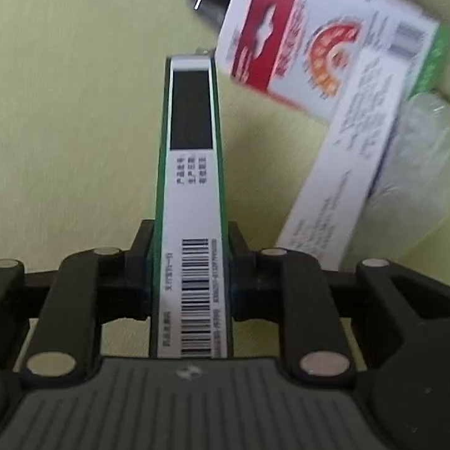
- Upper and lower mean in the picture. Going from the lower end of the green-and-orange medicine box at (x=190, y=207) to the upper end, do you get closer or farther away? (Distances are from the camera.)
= Farther away.
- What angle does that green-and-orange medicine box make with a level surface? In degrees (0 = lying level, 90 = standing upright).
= 17°.
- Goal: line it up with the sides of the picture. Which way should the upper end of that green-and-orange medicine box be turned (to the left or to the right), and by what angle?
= 0°.
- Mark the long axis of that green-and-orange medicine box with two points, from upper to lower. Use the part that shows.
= (x=191, y=54) and (x=189, y=358)
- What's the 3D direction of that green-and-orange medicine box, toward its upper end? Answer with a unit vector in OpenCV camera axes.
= [-0.05, -0.80, 0.60]
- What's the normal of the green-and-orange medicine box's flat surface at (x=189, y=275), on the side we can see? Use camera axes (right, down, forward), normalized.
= [0.00, -0.62, -0.79]
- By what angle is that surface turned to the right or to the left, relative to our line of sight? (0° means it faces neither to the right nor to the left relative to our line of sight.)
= Left by 4°.
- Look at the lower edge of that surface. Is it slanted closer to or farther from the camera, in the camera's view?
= Closer.
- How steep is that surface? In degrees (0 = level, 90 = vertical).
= 19°.
